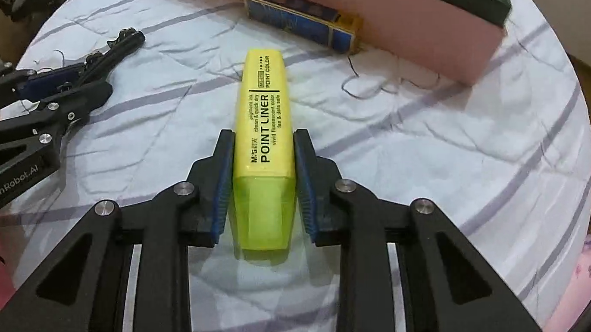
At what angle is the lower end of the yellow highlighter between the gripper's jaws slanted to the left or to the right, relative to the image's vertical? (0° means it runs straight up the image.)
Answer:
0°.
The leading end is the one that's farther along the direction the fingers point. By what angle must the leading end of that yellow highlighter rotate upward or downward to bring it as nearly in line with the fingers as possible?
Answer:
Turn it 37° down.
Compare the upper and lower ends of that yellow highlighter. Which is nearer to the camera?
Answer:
Lower.
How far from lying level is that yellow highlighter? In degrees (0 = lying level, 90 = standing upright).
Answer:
3°.
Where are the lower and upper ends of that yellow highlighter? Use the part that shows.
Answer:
(263, 254) and (264, 48)
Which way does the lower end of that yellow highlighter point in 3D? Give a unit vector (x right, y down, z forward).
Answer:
[0.05, 0.95, -0.30]
